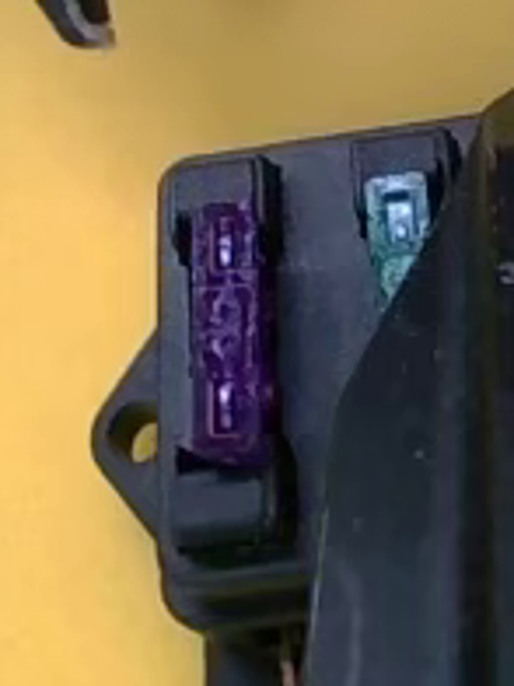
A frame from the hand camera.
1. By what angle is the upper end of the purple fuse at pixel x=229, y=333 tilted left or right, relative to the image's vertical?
3° left.
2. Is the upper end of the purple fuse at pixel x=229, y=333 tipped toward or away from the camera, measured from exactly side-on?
Away.
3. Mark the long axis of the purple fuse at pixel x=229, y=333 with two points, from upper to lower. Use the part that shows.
x=223, y=203 and x=236, y=469
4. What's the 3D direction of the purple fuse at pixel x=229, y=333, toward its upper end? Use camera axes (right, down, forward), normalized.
x=-0.07, y=-0.94, z=0.33
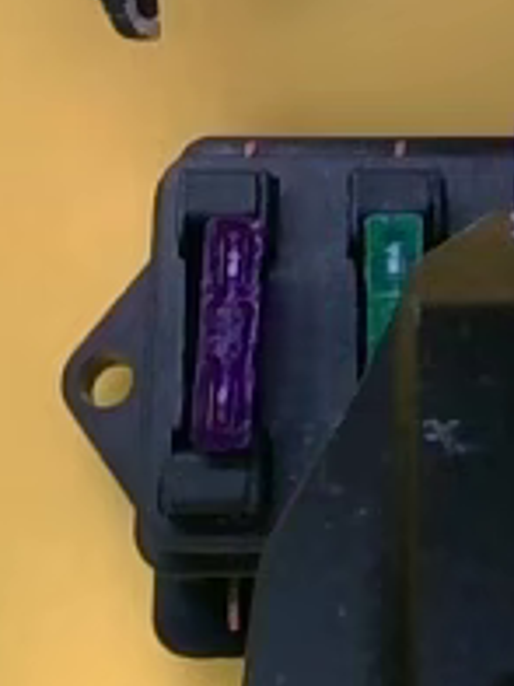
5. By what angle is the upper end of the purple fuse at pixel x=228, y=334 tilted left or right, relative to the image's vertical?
5° right.
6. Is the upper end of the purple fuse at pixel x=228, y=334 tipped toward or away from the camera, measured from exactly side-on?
Away.
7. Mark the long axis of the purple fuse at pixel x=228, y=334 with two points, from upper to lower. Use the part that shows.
x=237, y=217 and x=219, y=453
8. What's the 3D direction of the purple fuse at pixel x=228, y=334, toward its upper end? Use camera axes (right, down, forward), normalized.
x=0.06, y=-0.97, z=0.25
